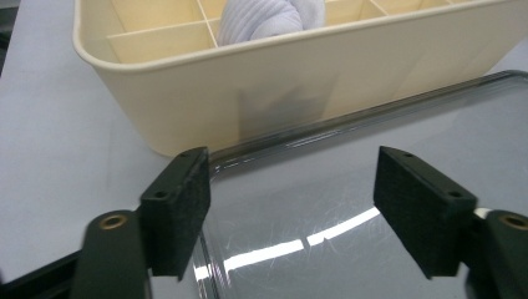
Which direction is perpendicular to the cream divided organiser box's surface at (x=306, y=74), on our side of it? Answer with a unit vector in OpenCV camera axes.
x=0.34, y=0.82, z=-0.46

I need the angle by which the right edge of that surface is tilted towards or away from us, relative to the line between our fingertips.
20° away

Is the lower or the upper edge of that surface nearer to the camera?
upper

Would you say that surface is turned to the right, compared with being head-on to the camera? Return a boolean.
true

